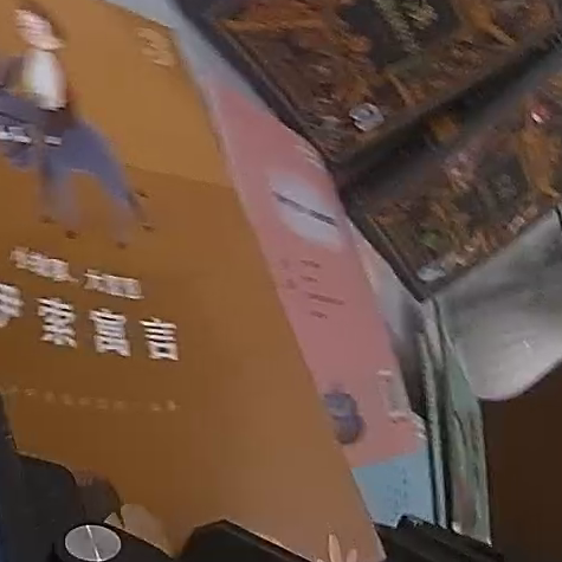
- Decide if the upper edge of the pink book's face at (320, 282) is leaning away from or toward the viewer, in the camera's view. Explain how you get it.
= Normal (right, down, forward): x=0.83, y=-0.38, z=-0.40
Result: Away from the viewer
